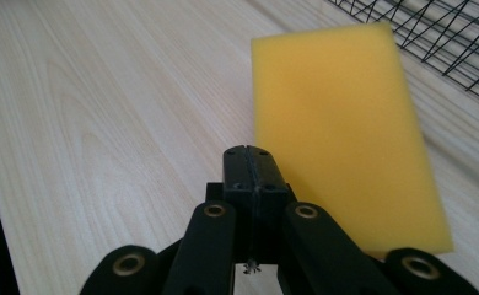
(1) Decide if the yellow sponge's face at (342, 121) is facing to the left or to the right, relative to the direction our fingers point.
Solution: left
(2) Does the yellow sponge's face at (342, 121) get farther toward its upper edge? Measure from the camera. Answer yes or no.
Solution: yes
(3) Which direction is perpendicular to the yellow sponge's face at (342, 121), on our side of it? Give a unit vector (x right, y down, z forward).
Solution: [-0.17, -0.34, -0.92]
